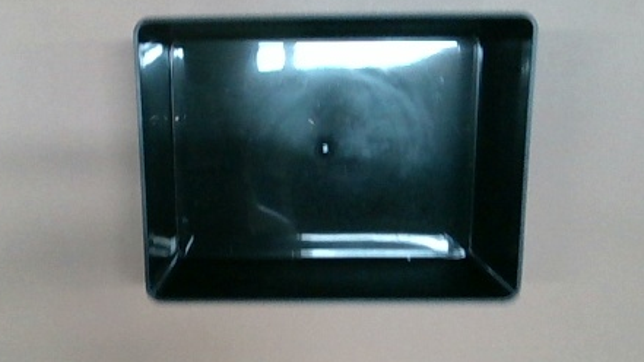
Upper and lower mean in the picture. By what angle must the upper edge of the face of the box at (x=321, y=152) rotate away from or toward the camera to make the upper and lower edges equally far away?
turn it away from the camera by 8 degrees
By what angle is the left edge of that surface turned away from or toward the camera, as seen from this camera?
toward the camera by 4 degrees
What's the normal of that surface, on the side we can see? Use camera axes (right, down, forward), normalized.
[0.07, 0.19, -0.98]
